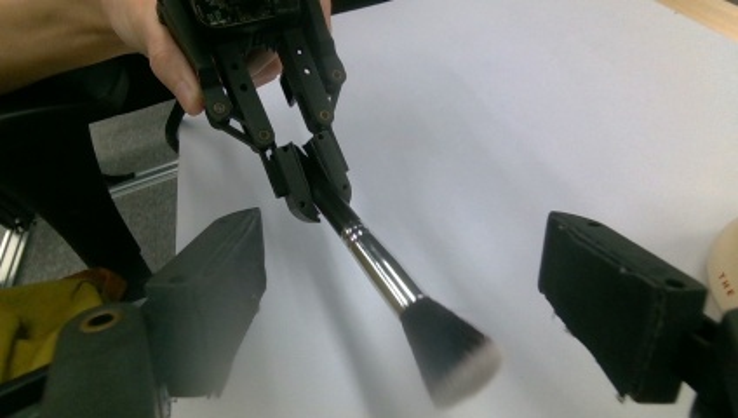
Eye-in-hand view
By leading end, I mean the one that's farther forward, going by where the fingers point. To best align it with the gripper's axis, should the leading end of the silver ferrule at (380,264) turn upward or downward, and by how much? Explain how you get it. Ends: upper (349,225); lower (413,304)
Axis, lower to upper (right, down, forward): [-0.52, -0.57, 0.64]
Fingers: [-0.01, -0.31, 0.95]
Result: Turn it 23 degrees down
